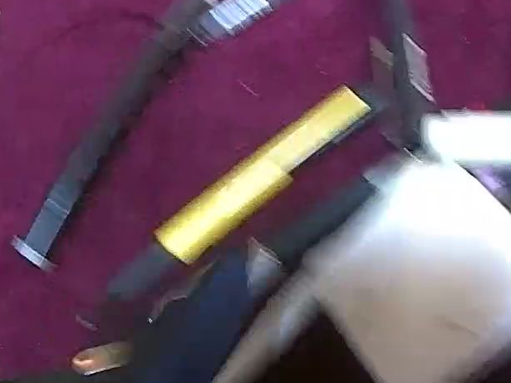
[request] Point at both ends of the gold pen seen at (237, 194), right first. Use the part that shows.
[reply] (370, 89) and (110, 301)
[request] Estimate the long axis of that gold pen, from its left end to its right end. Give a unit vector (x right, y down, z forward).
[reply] x=0.78, y=-0.62, z=-0.05
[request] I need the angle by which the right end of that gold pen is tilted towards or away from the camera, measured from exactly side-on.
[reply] 5° towards
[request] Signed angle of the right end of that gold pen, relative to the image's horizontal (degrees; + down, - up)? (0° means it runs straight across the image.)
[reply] -39
